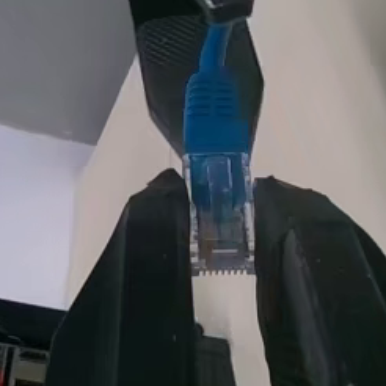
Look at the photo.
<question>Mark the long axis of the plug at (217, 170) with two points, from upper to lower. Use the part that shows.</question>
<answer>(208, 67) and (226, 275)</answer>
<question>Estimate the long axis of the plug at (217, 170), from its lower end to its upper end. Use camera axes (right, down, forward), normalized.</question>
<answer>[-0.06, -0.95, 0.31]</answer>
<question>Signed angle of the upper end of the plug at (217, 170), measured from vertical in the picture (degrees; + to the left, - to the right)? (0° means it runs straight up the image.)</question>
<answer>5</answer>
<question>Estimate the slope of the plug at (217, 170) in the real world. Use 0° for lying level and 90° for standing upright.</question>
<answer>9°.</answer>
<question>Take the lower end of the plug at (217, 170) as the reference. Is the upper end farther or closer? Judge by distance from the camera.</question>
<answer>Farther.</answer>
